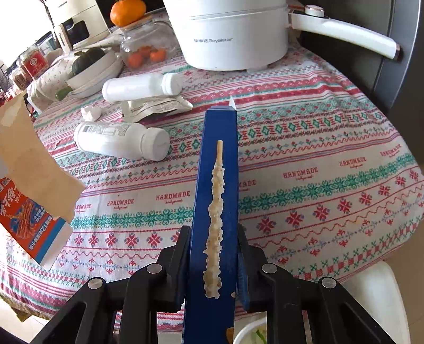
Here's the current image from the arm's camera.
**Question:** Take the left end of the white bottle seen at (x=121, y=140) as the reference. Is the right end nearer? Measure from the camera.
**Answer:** Yes.

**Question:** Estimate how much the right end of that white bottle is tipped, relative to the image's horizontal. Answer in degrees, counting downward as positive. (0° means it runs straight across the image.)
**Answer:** 7

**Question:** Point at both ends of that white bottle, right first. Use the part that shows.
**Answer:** (x=169, y=147) and (x=73, y=134)

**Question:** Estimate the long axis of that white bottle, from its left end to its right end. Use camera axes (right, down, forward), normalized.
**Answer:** (0.96, 0.19, -0.23)

